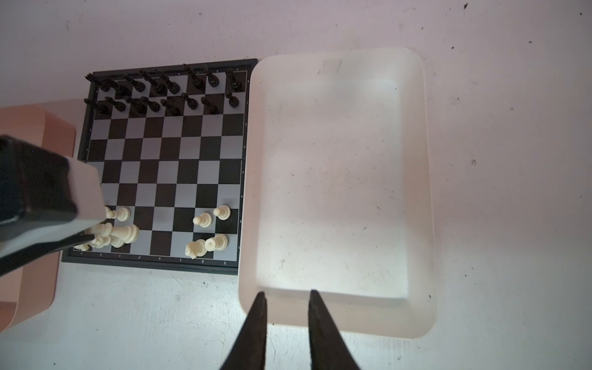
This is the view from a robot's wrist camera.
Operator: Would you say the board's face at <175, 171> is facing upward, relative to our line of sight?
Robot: yes
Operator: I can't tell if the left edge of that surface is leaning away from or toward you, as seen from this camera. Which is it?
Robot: away from me
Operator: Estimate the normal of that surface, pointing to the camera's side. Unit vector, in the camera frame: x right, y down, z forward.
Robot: (-0.10, -0.14, -0.99)
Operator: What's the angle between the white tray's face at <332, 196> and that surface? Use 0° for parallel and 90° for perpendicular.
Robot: 0 deg
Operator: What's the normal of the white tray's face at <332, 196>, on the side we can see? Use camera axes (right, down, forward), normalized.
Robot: (-0.09, -0.15, -0.99)
